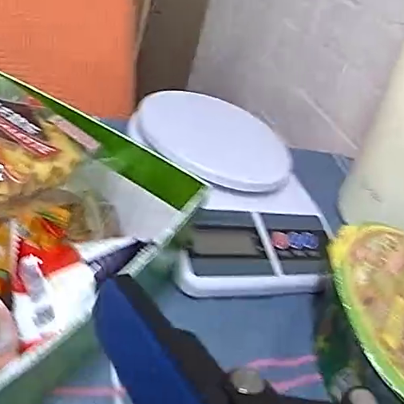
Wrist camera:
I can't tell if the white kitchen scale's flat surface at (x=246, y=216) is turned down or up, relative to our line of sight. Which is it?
Up.
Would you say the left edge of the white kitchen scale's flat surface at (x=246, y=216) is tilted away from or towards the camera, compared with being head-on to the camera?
Towards.
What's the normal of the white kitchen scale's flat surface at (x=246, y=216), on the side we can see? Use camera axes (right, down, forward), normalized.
x=0.41, y=-0.69, z=-0.60
